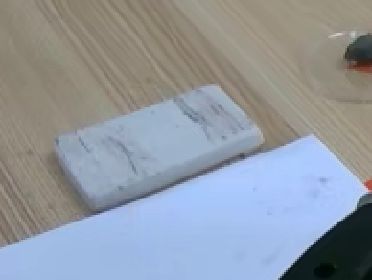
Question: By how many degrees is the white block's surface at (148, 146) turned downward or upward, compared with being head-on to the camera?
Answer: 50° upward

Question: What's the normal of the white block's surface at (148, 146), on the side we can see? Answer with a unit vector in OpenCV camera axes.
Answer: x=-0.19, y=-0.75, z=-0.63

